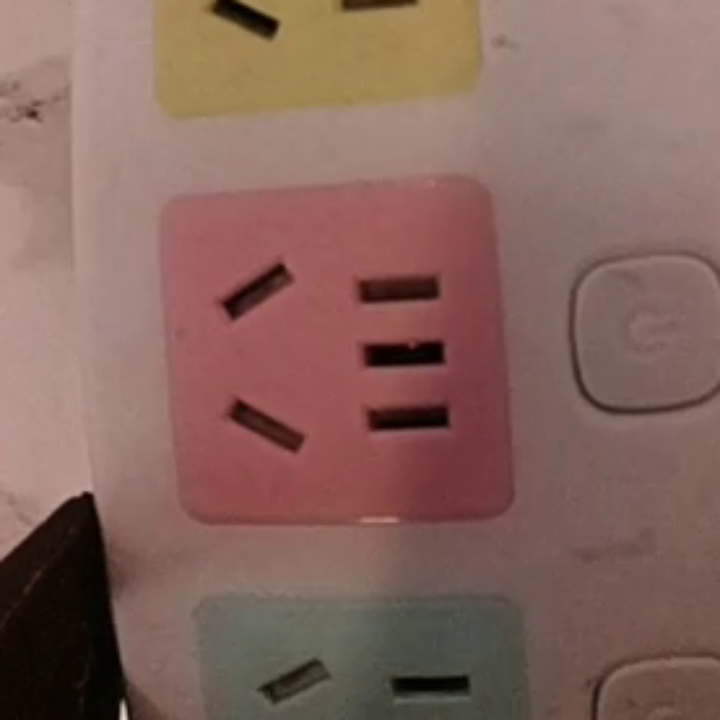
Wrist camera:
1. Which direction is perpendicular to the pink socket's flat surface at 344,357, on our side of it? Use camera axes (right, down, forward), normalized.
x=-0.20, y=0.12, z=-0.97
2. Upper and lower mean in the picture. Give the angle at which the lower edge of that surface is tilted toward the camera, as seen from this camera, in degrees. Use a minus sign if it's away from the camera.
-7
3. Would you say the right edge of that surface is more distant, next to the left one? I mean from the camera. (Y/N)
N
